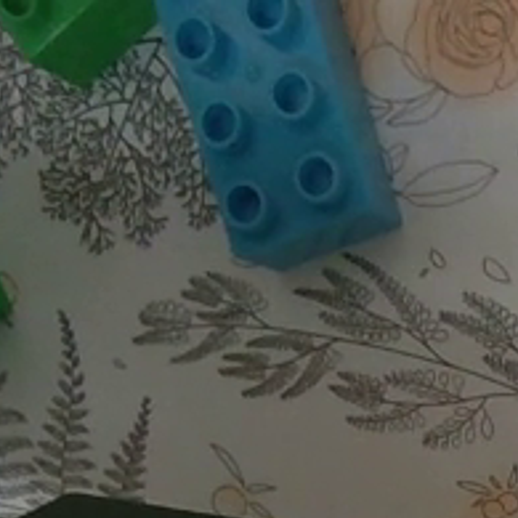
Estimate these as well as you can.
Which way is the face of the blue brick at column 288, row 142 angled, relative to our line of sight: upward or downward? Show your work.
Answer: Normal (right, down, forward): x=-0.40, y=-0.15, z=-0.90
Result: up
